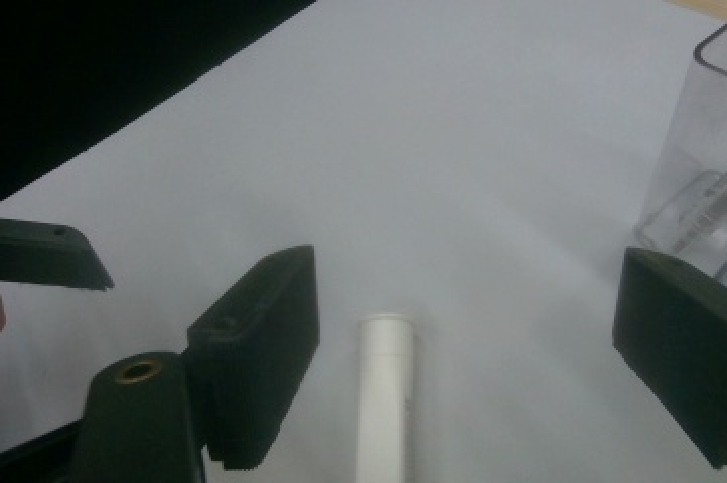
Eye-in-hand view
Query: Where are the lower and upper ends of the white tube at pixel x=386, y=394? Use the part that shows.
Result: x=385, y=482 and x=387, y=315
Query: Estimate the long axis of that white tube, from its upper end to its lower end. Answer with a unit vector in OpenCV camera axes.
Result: x=-0.04, y=0.87, z=-0.48
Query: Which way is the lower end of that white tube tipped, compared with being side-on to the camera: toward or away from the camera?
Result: Toward the camera.
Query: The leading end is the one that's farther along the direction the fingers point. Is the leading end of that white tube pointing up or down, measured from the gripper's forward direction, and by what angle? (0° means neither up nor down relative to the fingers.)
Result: 43 degrees up.
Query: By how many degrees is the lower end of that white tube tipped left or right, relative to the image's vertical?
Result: 1 degree left.
